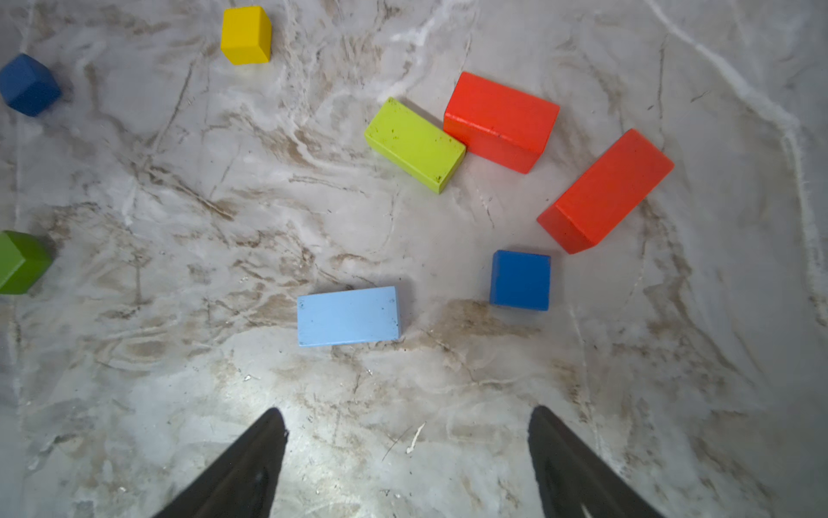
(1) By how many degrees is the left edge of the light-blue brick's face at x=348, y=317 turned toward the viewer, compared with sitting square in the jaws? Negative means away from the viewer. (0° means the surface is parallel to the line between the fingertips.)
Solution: -5
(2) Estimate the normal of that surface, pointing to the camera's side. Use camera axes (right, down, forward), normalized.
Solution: (-0.06, -0.13, -0.99)
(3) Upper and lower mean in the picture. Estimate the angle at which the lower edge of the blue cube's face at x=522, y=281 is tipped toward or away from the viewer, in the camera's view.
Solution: 5 degrees toward the viewer.
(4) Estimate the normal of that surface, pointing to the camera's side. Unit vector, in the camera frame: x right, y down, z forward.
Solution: (-0.08, -0.15, -0.99)
